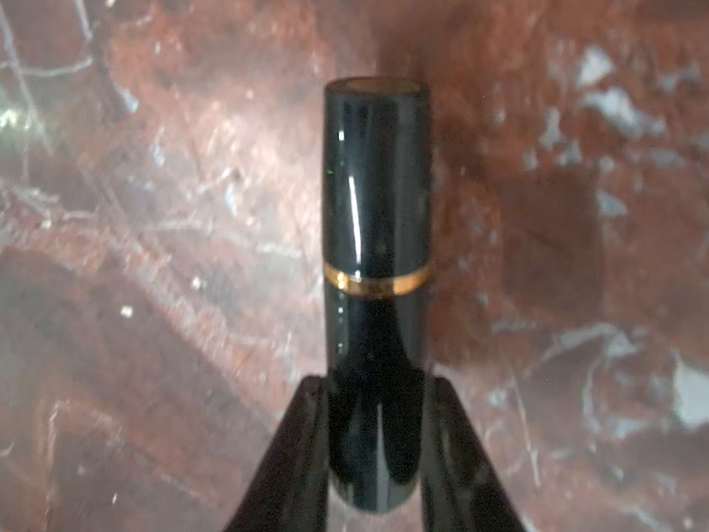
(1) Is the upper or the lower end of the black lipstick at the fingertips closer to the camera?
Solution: upper
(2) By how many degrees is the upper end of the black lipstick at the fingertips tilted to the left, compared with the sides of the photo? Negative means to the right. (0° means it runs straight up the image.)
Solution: 0
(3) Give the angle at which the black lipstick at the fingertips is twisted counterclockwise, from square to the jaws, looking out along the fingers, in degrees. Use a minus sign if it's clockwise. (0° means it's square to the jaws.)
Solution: 1
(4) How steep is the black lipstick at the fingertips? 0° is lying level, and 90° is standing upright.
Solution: 4 degrees
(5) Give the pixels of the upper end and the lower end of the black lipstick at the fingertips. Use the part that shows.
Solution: (373, 77) and (375, 511)
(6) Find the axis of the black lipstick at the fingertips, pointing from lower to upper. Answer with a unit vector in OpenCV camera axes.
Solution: x=-0.02, y=-0.89, z=-0.46
